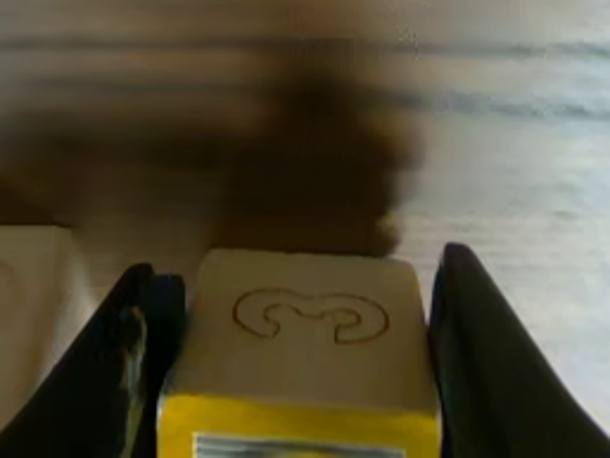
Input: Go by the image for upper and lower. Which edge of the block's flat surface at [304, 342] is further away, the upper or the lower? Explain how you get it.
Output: Normal (right, down, forward): (0.02, -0.81, -0.59)
Result: the upper edge
